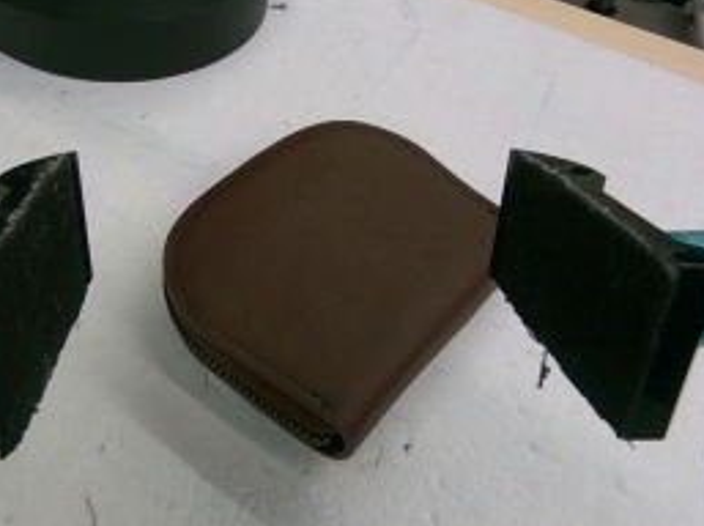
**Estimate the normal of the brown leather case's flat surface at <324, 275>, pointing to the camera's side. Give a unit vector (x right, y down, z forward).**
[0.20, -0.59, -0.78]

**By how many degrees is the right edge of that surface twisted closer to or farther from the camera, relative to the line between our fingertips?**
farther by 3°

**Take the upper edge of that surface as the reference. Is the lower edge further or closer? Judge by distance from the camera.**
closer

